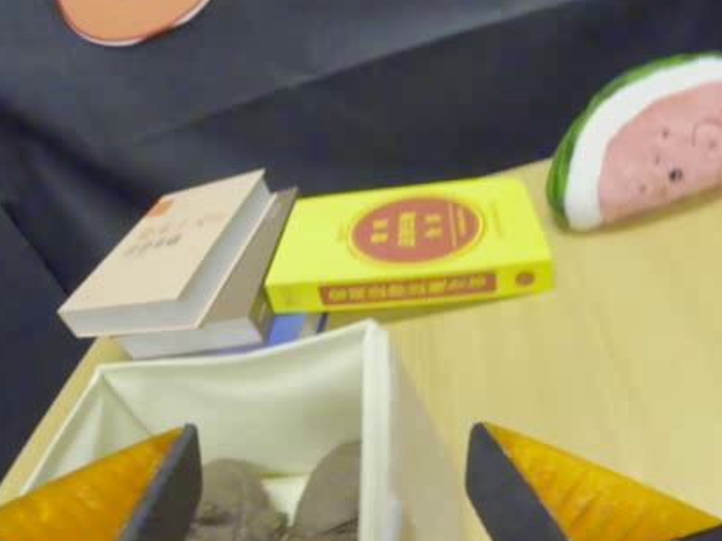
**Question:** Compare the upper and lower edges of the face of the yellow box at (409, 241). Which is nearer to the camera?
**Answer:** lower

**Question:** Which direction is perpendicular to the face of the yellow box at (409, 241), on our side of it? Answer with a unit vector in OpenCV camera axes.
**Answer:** (-0.16, -0.77, -0.62)

